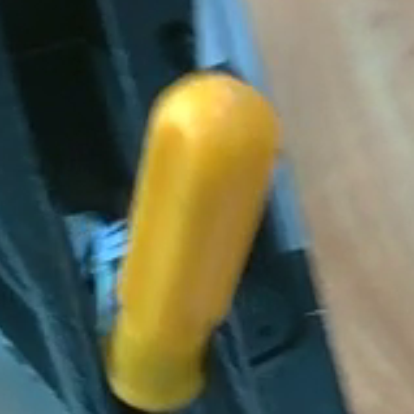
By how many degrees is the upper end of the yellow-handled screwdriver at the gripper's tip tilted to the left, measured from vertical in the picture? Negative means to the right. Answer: -15
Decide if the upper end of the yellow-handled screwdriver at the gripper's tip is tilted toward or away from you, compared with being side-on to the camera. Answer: Toward me.
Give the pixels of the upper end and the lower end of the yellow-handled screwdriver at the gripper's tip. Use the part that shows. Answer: (x=232, y=76) and (x=141, y=412)
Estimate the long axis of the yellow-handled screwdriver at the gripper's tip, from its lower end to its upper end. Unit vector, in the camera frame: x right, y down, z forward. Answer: x=0.18, y=-0.65, z=-0.74
